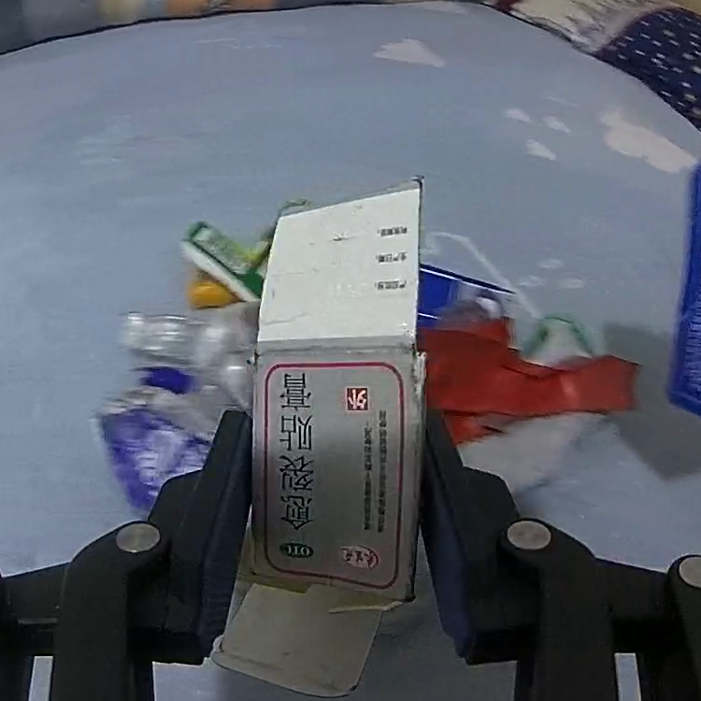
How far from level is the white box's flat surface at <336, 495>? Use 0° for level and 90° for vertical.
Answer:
46 degrees
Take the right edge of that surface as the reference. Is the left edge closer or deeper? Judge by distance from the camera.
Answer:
deeper
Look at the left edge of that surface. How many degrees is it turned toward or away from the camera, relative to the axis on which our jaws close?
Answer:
away by 20 degrees
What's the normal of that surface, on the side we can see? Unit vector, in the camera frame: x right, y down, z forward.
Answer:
x=-0.30, y=-0.01, z=-0.96
